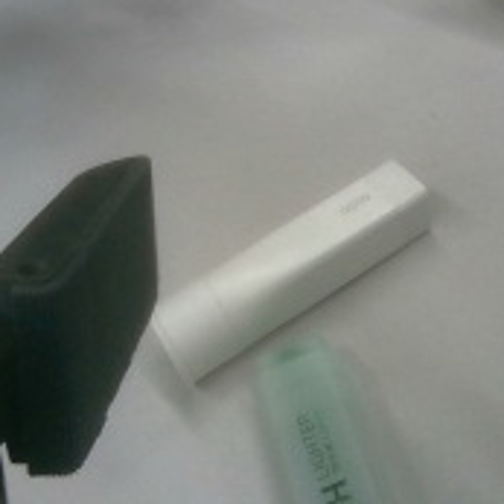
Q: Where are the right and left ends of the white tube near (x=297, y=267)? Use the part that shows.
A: (x=423, y=183) and (x=165, y=353)
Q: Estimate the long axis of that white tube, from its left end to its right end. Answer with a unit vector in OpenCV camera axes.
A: (0.84, -0.53, 0.14)
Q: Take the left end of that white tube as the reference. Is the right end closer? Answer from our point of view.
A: No.
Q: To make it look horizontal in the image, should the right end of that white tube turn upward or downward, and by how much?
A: Turn it down by 33 deg.
